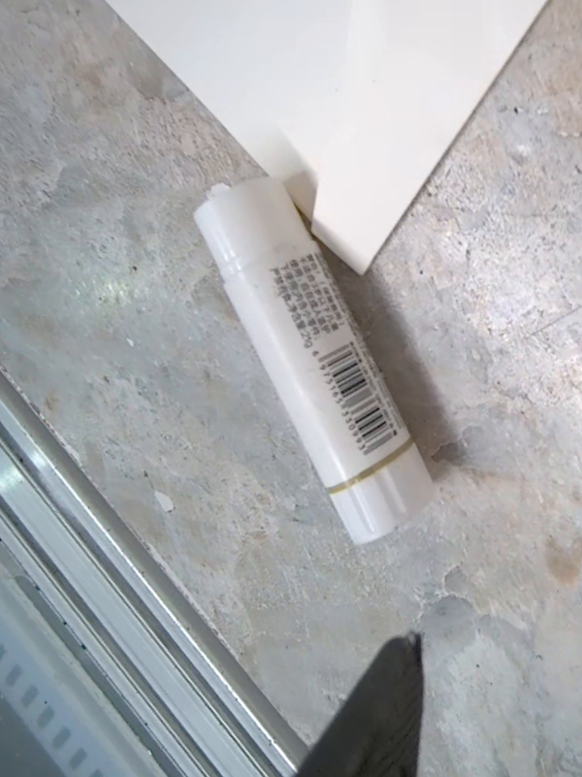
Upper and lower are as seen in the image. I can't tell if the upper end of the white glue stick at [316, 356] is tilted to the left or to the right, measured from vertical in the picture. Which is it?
Left.
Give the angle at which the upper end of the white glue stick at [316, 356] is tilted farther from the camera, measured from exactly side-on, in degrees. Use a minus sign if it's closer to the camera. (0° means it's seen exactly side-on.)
2
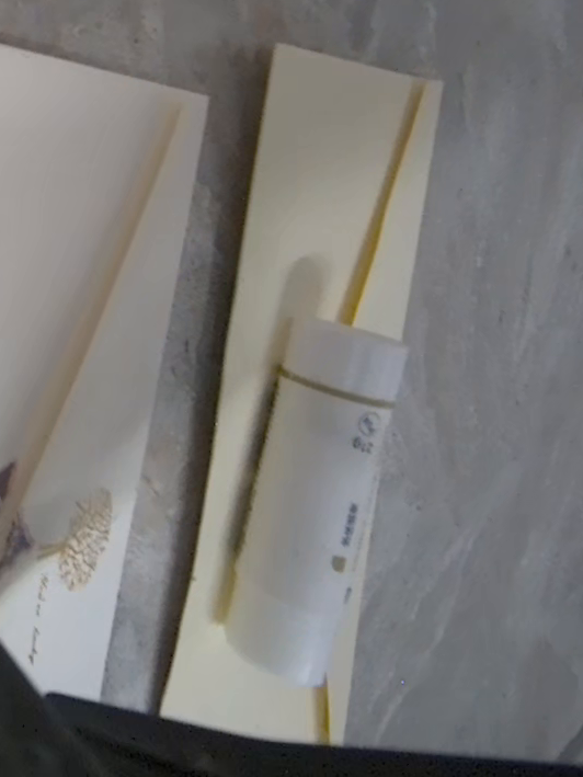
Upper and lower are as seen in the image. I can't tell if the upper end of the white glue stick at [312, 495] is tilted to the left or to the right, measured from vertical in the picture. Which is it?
Right.
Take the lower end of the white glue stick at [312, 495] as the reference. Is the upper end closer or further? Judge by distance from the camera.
Closer.
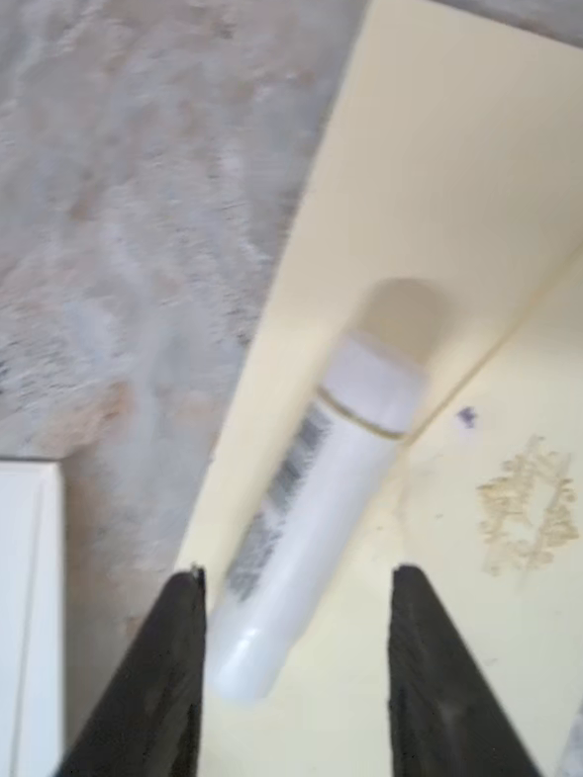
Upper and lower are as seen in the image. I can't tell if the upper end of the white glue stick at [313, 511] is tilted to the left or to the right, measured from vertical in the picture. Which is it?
Right.
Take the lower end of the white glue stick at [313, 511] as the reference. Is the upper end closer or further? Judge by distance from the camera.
Closer.
